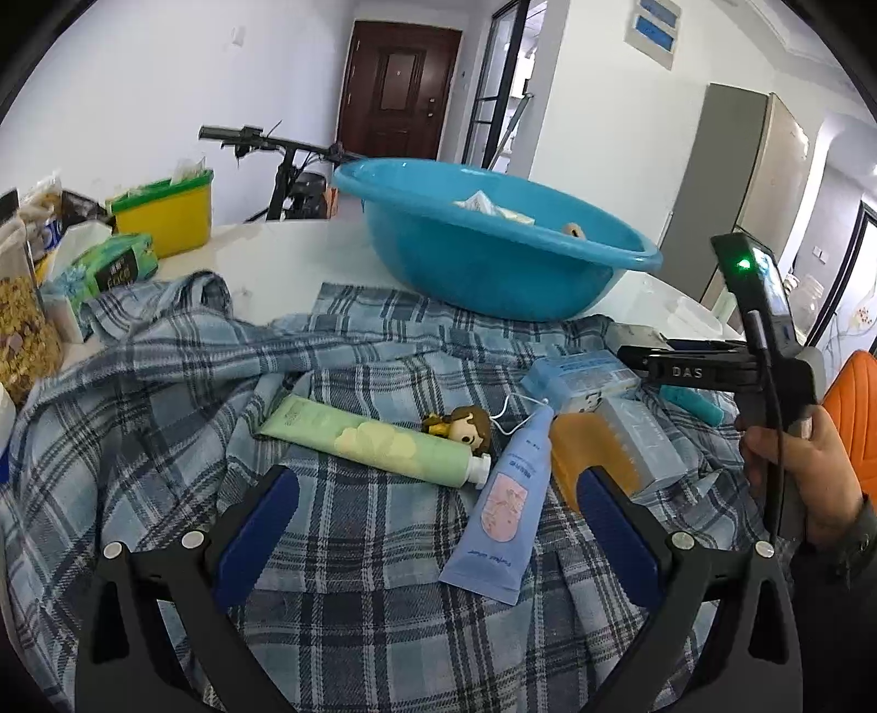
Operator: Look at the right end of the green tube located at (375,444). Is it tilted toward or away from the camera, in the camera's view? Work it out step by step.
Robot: Ends: right (488,475); left (266,406)
Axis, left to right (right, down, forward): (0.96, 0.25, -0.10)
Result: Toward the camera
